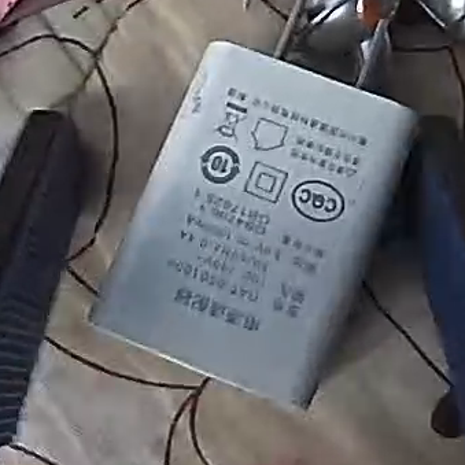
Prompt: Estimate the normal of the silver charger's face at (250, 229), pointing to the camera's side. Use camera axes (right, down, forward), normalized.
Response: x=-0.04, y=-0.06, z=-1.00

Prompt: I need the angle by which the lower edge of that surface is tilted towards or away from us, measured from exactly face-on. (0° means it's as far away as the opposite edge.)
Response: 4 deg towards

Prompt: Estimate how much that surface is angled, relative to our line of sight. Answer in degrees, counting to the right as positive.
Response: -1

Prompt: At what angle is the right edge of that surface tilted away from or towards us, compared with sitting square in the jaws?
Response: 3 deg towards

